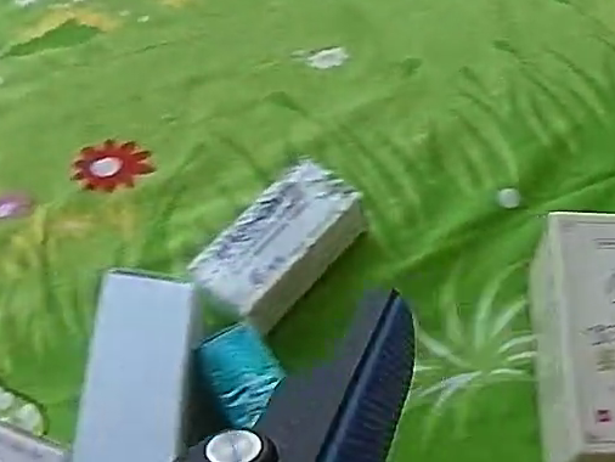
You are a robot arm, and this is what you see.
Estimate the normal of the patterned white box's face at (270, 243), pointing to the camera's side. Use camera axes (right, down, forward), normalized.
x=-0.07, y=-0.55, z=-0.83
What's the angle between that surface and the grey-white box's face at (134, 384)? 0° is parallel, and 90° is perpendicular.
3 degrees
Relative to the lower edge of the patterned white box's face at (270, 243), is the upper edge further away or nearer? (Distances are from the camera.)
further away
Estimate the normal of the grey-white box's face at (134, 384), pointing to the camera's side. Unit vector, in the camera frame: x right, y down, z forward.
x=-0.02, y=-0.55, z=-0.84
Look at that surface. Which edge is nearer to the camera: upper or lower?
lower
